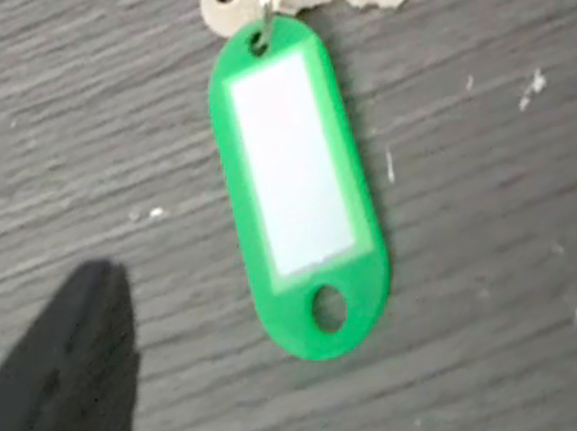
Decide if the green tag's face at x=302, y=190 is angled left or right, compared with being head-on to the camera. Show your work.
Normal (right, down, forward): [-0.49, 0.00, -0.87]
Result: Left.

